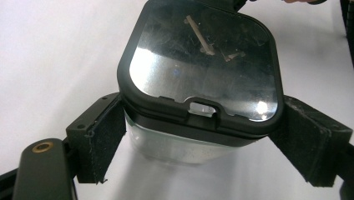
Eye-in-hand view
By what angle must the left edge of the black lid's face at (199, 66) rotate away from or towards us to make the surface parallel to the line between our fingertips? Turn it away from us by 8 degrees.
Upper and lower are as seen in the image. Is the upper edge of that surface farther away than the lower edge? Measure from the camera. Yes.
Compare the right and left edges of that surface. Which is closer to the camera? Left.
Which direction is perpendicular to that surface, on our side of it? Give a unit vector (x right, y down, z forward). x=0.14, y=-0.41, z=-0.90
